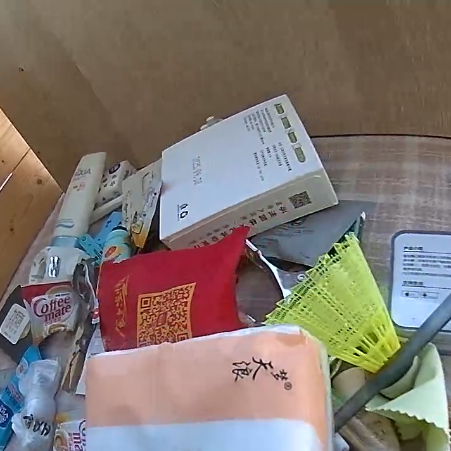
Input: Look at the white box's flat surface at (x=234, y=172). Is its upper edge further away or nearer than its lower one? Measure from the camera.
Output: Further away
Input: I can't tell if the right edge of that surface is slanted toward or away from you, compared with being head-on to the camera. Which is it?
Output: Toward
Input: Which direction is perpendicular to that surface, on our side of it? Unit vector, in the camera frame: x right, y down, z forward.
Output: [-0.48, -0.60, -0.64]
